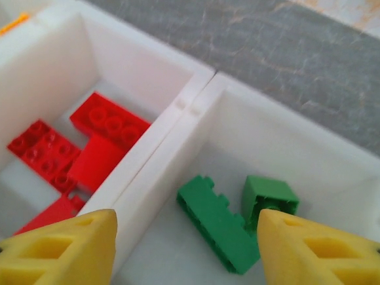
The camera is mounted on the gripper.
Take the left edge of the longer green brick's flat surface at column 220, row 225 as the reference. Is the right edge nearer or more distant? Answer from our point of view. More distant.
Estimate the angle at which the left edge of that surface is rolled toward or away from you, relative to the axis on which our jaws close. Toward by 4 degrees.
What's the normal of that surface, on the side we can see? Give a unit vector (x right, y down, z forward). (0.07, -0.41, -0.91)
